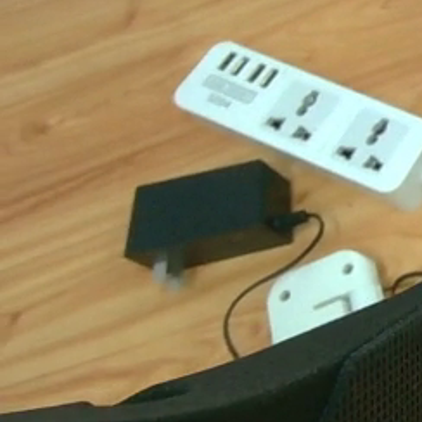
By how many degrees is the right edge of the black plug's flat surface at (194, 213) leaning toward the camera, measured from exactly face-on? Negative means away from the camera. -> 37
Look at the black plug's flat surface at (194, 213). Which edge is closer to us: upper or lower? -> Lower
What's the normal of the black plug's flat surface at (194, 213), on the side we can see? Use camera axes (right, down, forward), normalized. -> x=-0.55, y=-0.37, z=-0.75
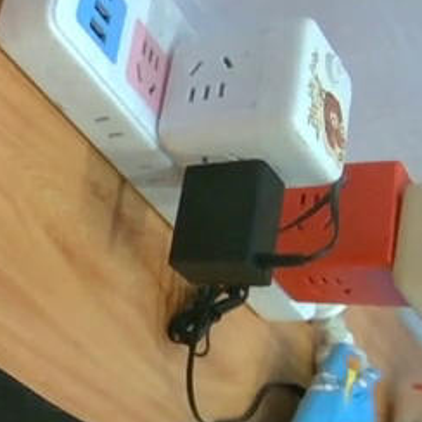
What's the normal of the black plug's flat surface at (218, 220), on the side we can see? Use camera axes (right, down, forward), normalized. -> x=-0.36, y=-0.39, z=-0.85
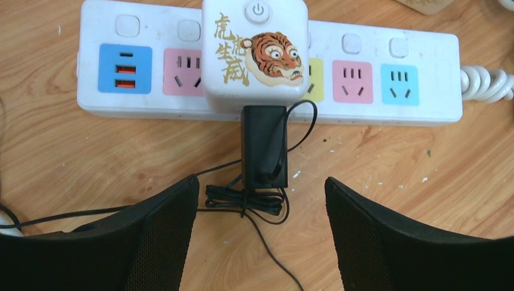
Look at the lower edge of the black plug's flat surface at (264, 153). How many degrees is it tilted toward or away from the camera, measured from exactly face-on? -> Toward by 3°
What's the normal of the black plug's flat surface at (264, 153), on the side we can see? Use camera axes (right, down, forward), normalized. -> x=0.05, y=-0.07, z=-1.00
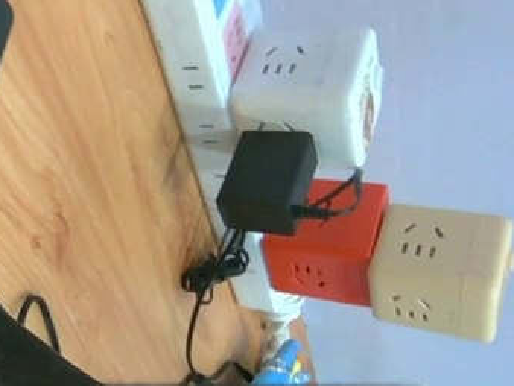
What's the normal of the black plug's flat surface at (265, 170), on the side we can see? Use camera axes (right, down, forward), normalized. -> x=-0.13, y=-0.58, z=-0.80
